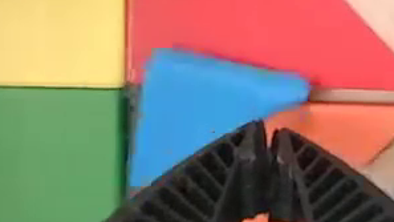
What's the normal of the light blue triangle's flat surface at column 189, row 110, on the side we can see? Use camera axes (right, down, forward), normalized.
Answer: [-0.17, 0.23, -0.96]
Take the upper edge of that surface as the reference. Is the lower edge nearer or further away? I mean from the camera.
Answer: Further away.
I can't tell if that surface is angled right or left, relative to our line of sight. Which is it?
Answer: Left.
